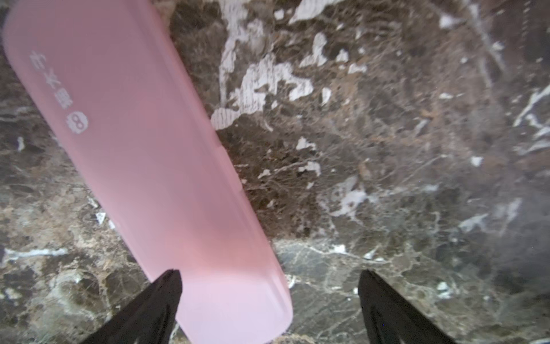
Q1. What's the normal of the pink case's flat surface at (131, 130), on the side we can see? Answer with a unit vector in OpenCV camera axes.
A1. (0.04, 0.21, -0.98)

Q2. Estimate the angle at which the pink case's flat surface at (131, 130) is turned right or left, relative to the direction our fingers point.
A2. 0°

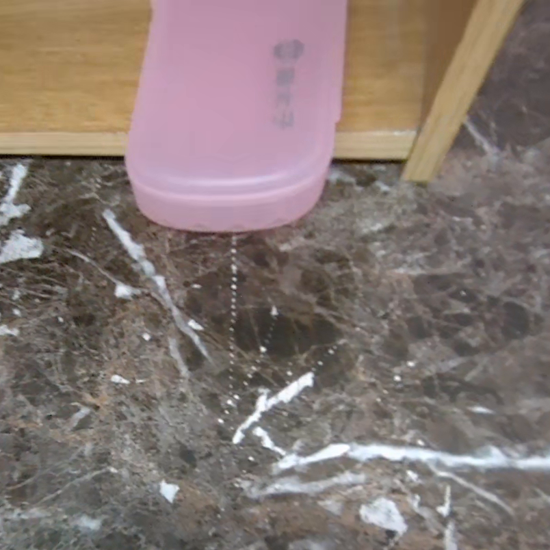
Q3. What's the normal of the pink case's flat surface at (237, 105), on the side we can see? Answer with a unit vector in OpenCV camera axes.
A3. (0.08, -0.53, -0.85)

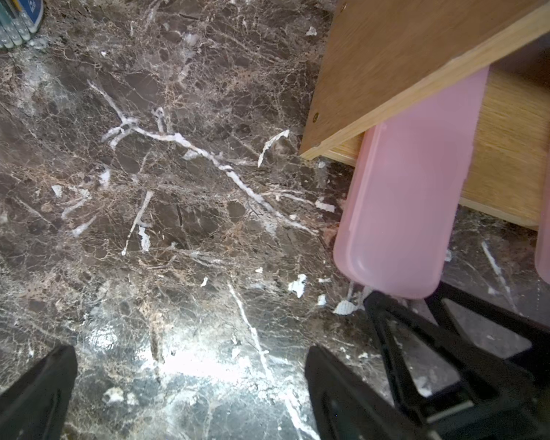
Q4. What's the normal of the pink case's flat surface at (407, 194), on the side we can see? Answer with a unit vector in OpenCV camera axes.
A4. (0.30, -0.05, -0.95)

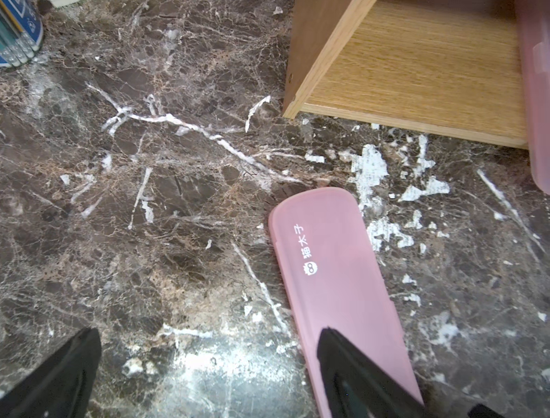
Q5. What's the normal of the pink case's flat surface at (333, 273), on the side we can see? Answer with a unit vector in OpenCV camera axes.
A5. (0.29, -0.17, -0.94)

